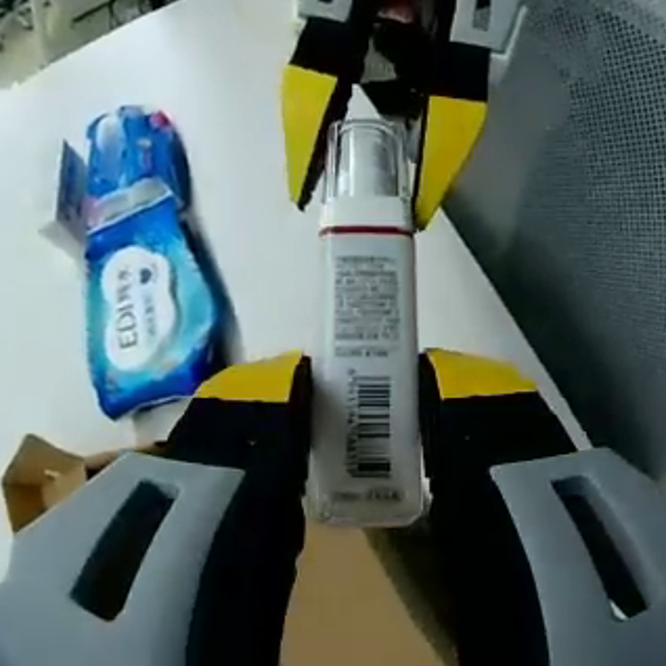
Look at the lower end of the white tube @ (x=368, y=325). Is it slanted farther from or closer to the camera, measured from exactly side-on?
Closer.
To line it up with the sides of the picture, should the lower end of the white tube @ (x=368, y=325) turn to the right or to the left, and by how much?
0 degrees.
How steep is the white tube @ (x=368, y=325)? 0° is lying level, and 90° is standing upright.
4 degrees.
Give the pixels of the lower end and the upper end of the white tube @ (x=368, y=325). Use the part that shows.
(x=367, y=526) and (x=369, y=120)
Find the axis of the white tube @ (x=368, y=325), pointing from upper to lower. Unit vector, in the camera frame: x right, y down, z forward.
(-0.04, 0.98, -0.20)
